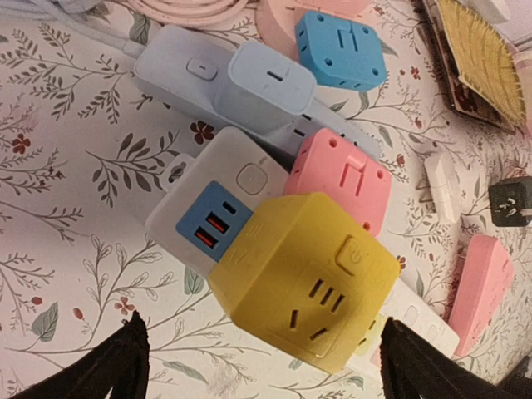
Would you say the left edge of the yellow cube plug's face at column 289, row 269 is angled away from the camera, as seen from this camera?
No
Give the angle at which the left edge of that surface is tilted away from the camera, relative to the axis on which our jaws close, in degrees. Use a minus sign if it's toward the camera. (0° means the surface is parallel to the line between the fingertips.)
-19
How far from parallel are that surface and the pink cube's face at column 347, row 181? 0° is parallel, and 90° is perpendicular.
4 degrees
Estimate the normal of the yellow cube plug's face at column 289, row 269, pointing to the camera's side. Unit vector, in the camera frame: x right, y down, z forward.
[0.33, -0.06, -0.94]
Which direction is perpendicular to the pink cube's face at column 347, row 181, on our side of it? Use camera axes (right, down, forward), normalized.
[0.37, -0.11, -0.92]
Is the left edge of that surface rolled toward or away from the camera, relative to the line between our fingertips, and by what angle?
Toward the camera by 22 degrees
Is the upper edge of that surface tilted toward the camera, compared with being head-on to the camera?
No
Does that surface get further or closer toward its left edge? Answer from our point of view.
Closer
